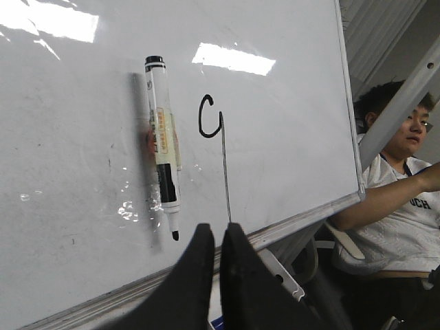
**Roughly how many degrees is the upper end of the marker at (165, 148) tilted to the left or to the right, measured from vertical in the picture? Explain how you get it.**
Ends: upper (153, 55); lower (176, 240)
Result: Left by 7 degrees

